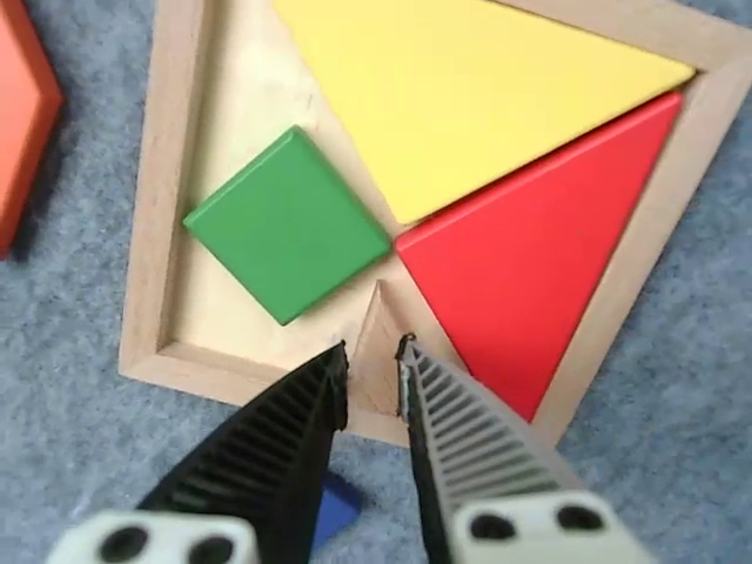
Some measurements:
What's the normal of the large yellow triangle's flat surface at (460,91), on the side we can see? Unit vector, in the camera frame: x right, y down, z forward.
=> [-0.02, 0.37, -0.93]
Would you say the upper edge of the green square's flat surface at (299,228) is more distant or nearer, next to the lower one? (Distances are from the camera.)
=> Nearer
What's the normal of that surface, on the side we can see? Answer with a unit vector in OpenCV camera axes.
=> [-0.03, 0.40, -0.92]
